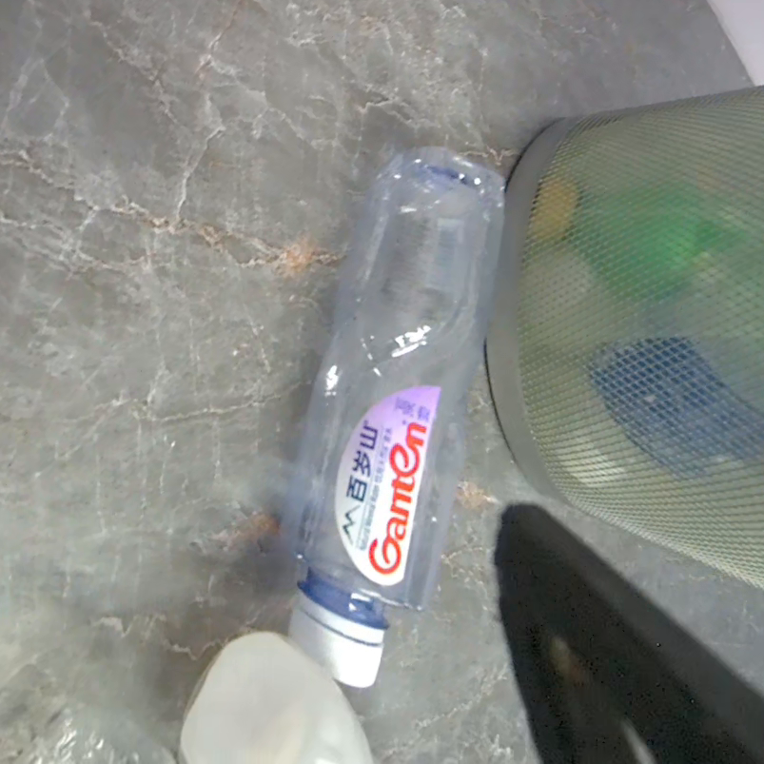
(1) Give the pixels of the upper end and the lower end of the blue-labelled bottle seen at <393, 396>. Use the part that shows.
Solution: <449, 152> and <330, 676>
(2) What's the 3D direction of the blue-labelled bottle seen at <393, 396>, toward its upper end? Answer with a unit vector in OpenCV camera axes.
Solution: (0.27, -0.95, 0.15)
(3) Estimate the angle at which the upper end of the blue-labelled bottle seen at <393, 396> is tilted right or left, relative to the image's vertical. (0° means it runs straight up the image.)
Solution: 13 deg right
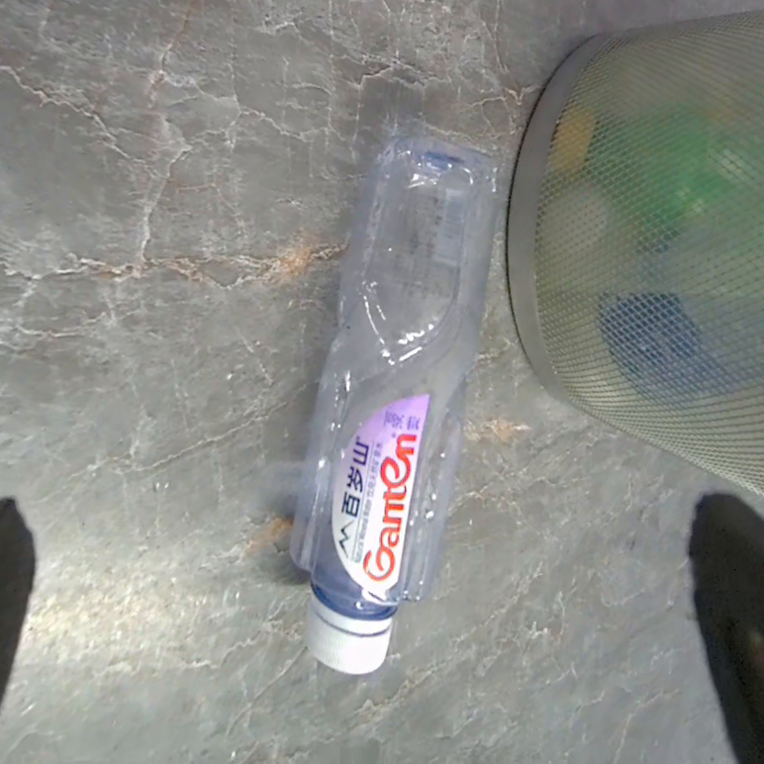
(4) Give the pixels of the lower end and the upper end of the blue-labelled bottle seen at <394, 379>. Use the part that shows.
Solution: <342, 670> and <438, 138>
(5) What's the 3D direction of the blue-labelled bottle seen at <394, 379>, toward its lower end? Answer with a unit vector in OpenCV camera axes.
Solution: (-0.21, 0.98, 0.03)
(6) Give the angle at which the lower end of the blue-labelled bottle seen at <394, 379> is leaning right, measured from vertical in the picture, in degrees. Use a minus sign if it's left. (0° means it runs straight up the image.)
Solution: -10
